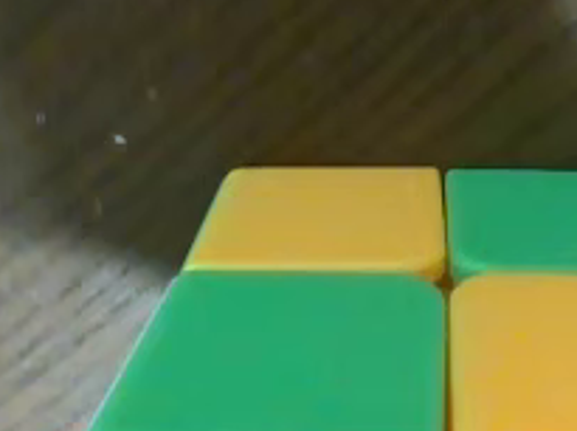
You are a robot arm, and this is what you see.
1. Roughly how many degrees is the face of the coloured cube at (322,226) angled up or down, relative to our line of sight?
up by 65 degrees
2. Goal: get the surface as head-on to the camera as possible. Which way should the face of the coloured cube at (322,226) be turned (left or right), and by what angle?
turn it right by 5 degrees
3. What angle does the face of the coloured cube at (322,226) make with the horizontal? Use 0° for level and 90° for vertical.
89 degrees
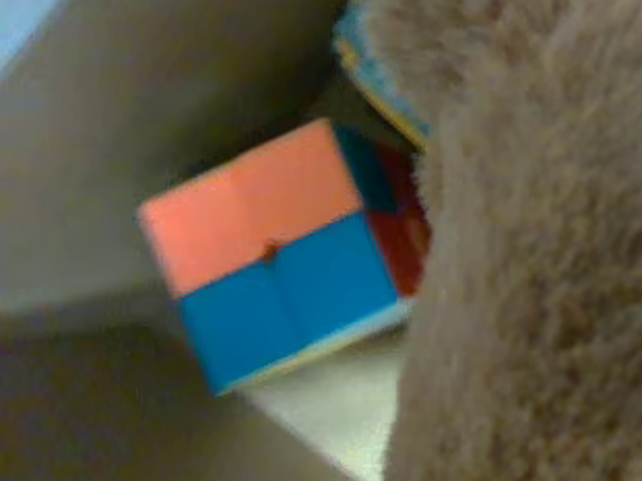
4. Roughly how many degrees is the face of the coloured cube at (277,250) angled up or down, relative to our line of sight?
0 degrees
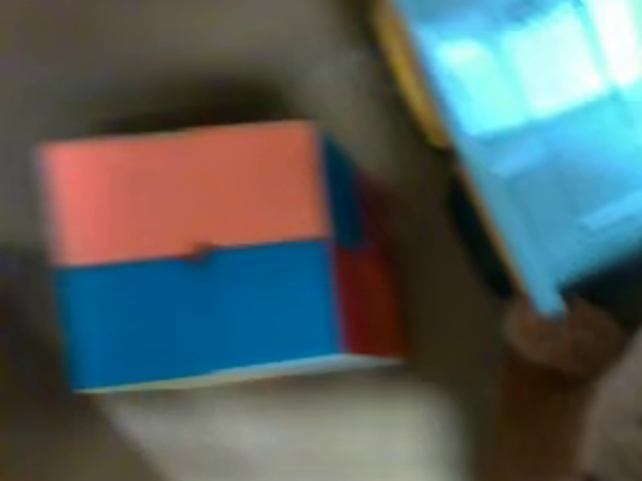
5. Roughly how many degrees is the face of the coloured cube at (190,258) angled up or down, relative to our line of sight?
up by 8 degrees
